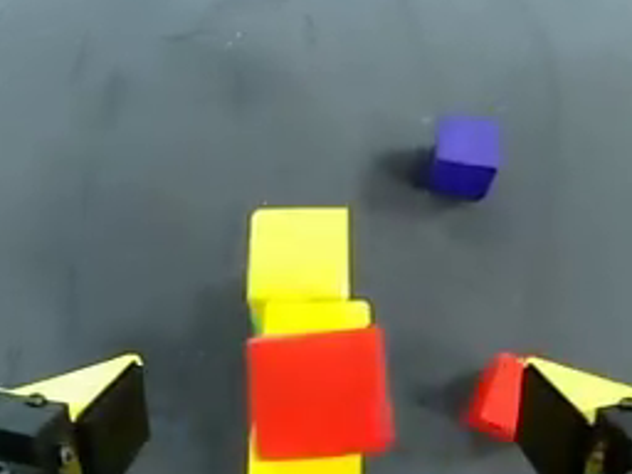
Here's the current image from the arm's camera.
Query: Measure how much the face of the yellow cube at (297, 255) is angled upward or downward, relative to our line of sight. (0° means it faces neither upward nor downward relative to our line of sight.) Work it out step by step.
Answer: Normal (right, down, forward): [-0.03, -0.42, -0.91]
Result: up by 23 degrees
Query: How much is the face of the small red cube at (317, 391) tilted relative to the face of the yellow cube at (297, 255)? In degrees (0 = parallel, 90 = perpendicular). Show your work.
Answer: Normal (right, down, forward): [-0.03, -0.34, -0.94]
Other normal: [-0.03, -0.42, -0.91]
Result: 5 degrees
